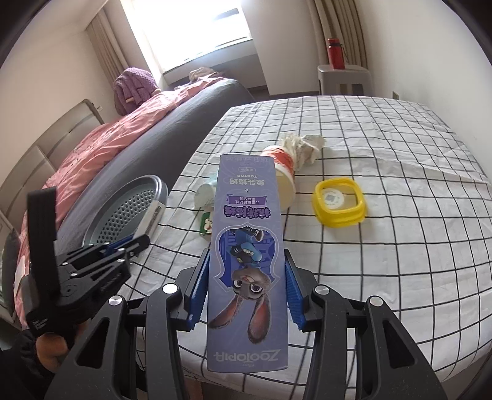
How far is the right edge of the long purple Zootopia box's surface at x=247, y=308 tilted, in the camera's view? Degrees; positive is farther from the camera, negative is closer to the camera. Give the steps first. Normal (right, down, forward): x=0.06, y=-0.60, z=-0.80
Result: 4
